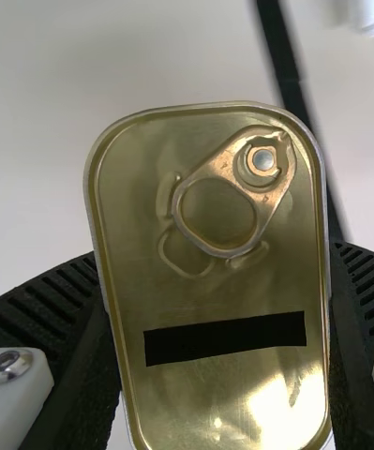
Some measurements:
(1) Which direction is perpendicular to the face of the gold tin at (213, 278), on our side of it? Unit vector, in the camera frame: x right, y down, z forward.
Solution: x=-0.09, y=0.12, z=-0.99
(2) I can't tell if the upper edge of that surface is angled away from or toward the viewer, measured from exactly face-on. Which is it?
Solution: toward
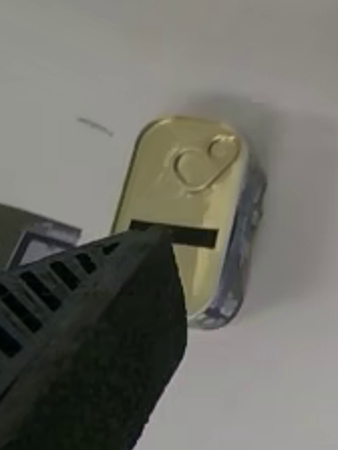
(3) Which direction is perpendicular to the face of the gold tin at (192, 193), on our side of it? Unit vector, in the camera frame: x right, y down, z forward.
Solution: x=-0.32, y=-0.25, z=-0.91
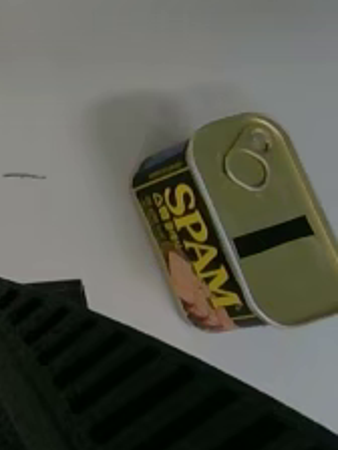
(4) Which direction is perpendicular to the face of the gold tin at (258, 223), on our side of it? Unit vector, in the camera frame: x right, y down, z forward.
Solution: x=0.52, y=-0.15, z=-0.84
